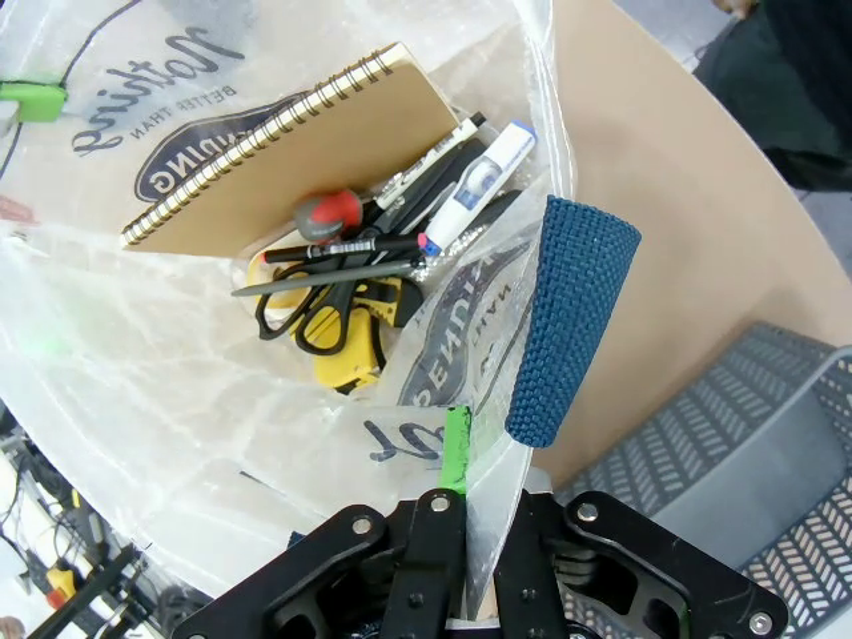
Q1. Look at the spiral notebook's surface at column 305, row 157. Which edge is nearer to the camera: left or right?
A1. Left.

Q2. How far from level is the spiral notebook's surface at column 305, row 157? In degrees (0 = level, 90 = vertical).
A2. 77°.

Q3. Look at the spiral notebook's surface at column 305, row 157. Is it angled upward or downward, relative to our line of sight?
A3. Down.

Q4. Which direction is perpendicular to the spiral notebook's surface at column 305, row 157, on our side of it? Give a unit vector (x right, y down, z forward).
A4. (0.34, 0.93, -0.11)

